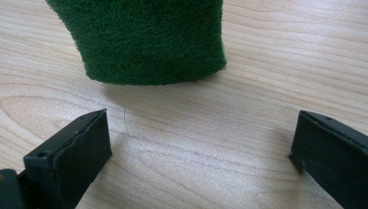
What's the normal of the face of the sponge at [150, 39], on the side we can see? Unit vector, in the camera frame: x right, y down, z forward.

x=0.04, y=0.90, z=-0.43

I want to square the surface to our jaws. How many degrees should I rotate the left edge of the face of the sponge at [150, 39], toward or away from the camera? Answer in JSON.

{"turn": "away", "degrees": 2}

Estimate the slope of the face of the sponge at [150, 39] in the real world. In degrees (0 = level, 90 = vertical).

90°

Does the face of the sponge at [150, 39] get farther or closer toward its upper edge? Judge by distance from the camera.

closer

